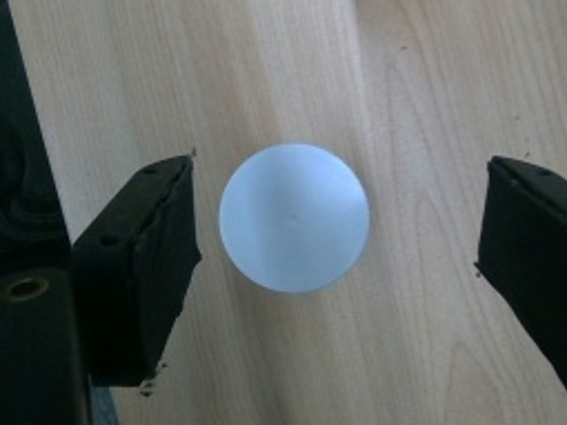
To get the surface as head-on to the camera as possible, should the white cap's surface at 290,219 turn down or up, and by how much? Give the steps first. Normal (right, down, forward): [0.00, 0.15, -0.99]
Result: turn it 10 degrees up
